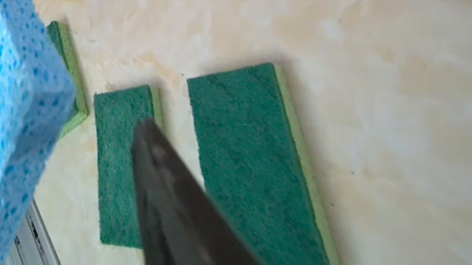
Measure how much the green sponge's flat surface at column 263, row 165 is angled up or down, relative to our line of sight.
Up by 1 degree.

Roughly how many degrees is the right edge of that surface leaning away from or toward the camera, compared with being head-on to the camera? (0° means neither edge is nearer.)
Toward the camera by 26 degrees.

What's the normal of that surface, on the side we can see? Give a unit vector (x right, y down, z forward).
(-0.48, -0.06, -0.88)

